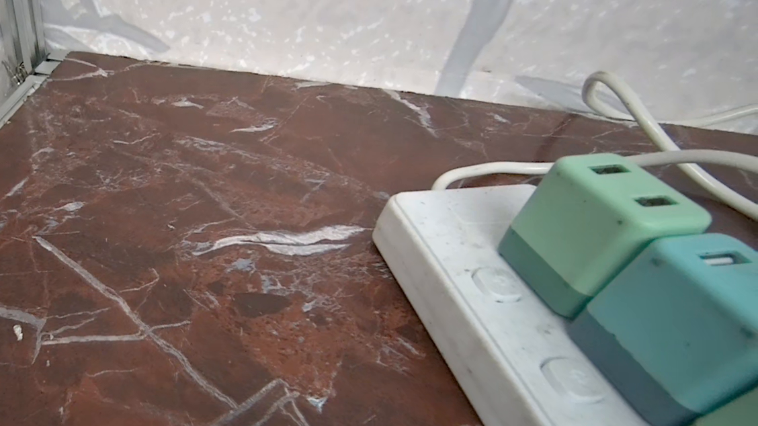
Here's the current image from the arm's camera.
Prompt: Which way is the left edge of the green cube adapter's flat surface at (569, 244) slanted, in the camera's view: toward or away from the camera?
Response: Away.

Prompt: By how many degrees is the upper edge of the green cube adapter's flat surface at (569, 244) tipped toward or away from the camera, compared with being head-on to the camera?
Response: 7° toward.

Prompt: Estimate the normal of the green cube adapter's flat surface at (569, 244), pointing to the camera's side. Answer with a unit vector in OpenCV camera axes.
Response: (-0.86, 0.07, -0.51)

